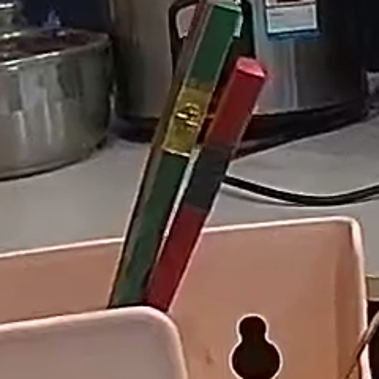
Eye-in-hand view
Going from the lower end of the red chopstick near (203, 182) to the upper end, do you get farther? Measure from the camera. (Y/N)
N
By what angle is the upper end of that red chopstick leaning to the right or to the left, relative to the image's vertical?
22 degrees to the right
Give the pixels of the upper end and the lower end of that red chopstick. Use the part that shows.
(255, 60) and (154, 306)
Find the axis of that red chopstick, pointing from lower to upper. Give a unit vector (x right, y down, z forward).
(0.30, -0.78, -0.55)
